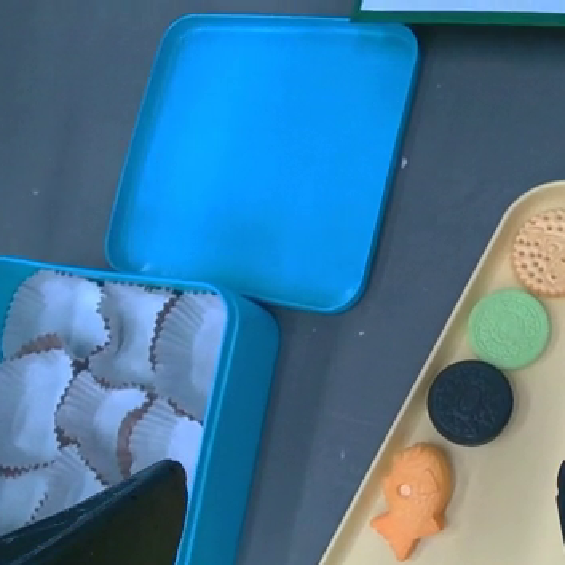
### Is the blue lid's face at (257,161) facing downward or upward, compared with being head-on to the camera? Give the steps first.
Normal (right, down, forward): [-0.43, -0.27, -0.86]
Result: up

